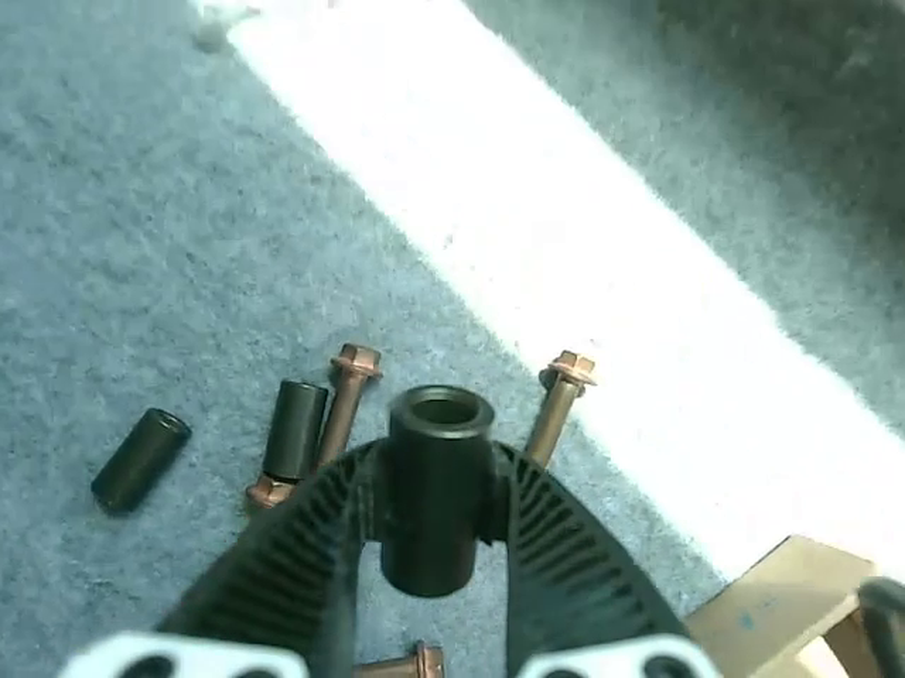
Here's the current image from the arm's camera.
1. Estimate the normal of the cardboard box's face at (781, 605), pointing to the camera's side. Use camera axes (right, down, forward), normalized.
(-0.56, -0.83, 0.00)
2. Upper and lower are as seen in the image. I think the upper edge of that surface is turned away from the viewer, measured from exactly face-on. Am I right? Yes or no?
Yes.
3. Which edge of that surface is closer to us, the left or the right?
Right.
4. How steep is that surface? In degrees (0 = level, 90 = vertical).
88 degrees.
